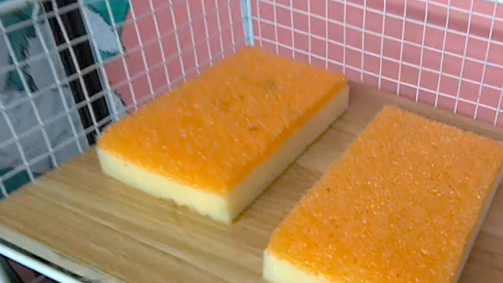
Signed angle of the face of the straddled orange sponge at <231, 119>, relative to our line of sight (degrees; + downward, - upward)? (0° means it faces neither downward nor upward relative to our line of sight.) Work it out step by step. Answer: Normal (right, down, forward): (-0.07, -0.84, -0.54)
Result: -60
